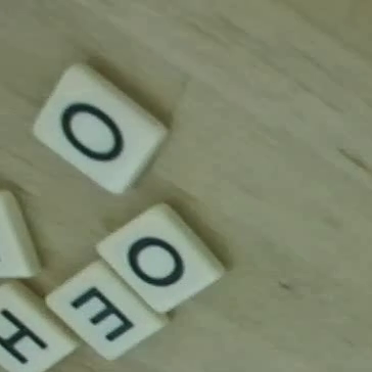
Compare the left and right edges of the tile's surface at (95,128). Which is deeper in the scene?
left
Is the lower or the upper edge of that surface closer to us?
upper
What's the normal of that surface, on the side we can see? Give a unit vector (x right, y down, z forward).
x=-0.47, y=0.29, z=-0.83
